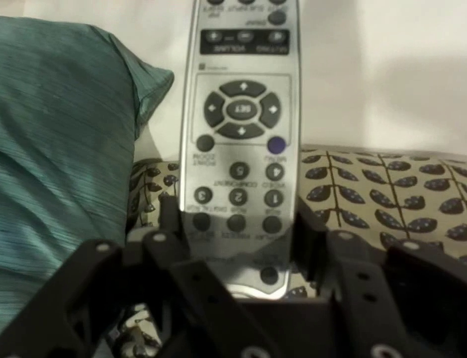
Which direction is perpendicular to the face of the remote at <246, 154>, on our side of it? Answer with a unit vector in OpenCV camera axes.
x=0.09, y=-0.02, z=-1.00
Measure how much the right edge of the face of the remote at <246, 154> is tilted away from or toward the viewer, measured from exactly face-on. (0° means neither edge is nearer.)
Away from the viewer by 7 deg
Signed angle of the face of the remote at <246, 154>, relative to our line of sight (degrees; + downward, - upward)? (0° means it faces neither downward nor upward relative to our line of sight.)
-5
